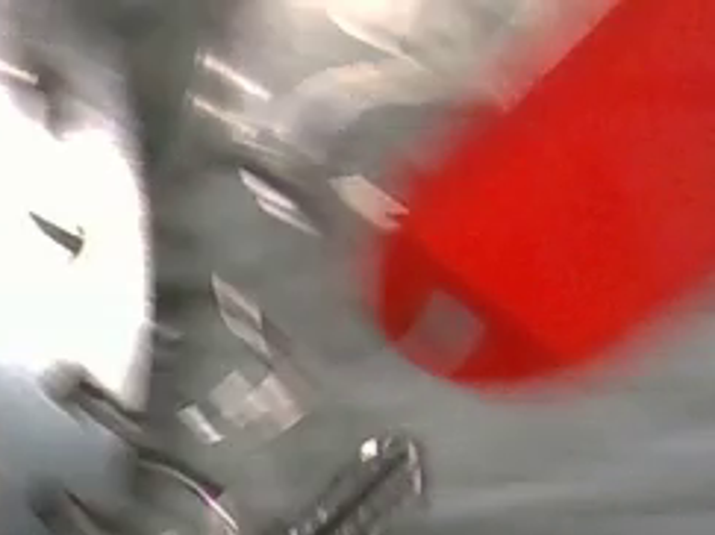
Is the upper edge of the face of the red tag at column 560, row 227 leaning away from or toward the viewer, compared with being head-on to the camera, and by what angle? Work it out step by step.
Normal (right, down, forward): (-0.10, 0.21, -0.97)
Result: toward the viewer by 11 degrees
